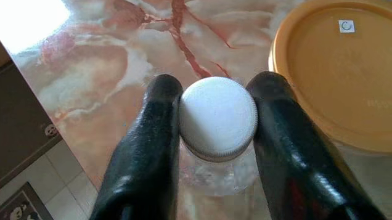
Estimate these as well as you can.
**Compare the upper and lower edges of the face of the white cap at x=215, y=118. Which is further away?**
the upper edge

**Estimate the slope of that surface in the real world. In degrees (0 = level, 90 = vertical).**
3 deg

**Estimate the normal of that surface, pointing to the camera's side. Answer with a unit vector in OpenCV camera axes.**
(-0.06, -0.37, -0.93)

